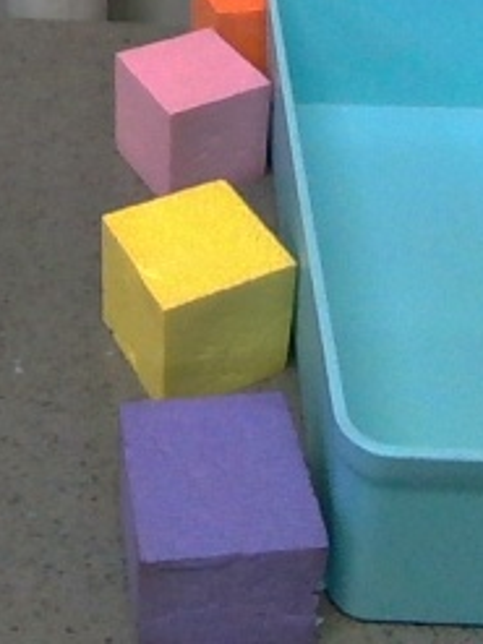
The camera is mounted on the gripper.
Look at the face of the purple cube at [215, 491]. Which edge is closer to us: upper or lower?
lower

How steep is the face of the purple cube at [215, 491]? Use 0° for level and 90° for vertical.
0°

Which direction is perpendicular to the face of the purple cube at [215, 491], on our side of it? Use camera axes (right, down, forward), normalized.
[0.07, -0.69, -0.72]

